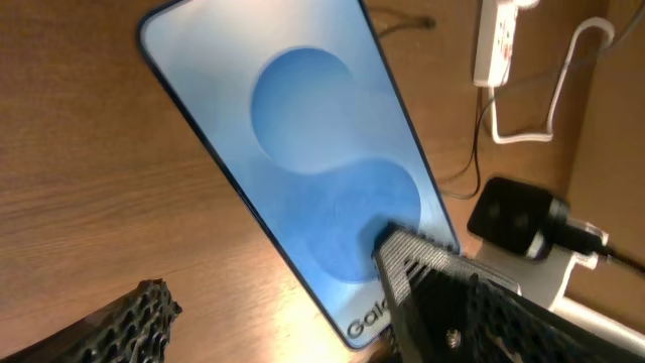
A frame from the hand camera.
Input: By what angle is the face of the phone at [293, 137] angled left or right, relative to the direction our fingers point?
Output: right by 24 deg
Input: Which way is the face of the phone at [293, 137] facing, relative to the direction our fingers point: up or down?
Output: up
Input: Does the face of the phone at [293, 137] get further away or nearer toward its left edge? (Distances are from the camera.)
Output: nearer
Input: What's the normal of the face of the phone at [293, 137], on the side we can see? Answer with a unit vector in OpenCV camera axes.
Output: (0.39, 0.24, -0.89)
